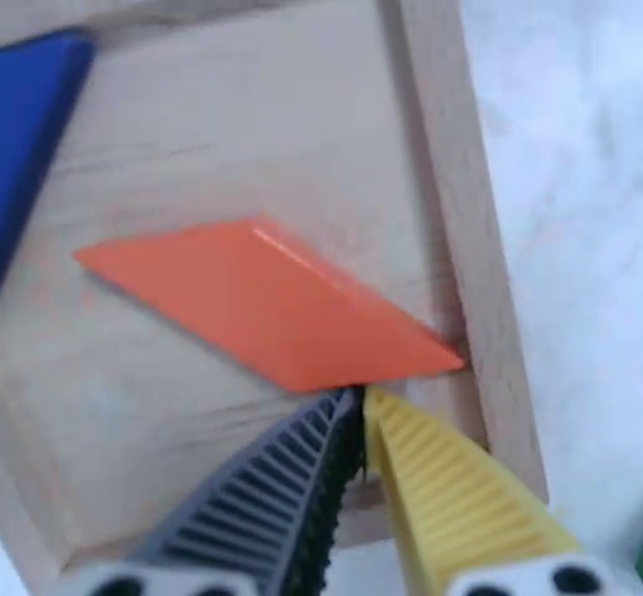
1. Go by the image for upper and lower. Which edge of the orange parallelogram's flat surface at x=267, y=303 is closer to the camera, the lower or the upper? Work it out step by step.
Normal (right, down, forward): x=-0.17, y=0.31, z=-0.94
Result: Upper.
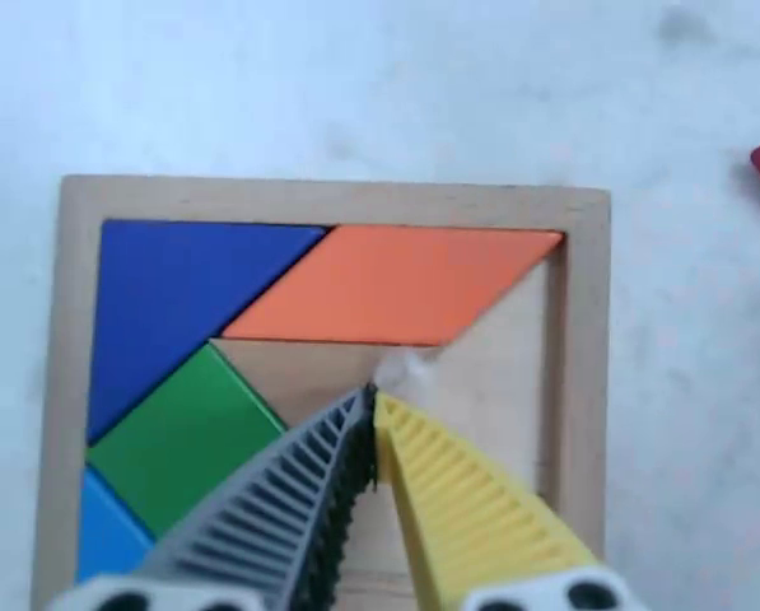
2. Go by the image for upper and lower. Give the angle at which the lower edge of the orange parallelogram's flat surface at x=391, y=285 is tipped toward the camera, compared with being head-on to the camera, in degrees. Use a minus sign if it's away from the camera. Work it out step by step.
Normal (right, down, forward): x=-0.05, y=-0.10, z=-0.99
Result: 8
